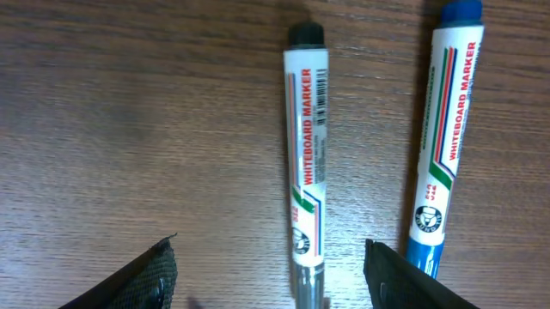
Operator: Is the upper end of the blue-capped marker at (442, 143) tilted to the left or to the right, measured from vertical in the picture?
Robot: right
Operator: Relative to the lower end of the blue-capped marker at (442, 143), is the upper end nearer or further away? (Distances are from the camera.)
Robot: nearer
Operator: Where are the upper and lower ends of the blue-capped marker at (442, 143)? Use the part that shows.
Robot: (465, 0) and (420, 273)
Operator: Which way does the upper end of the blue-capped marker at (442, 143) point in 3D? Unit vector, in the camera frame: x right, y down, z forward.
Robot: x=-0.04, y=-0.94, z=-0.33
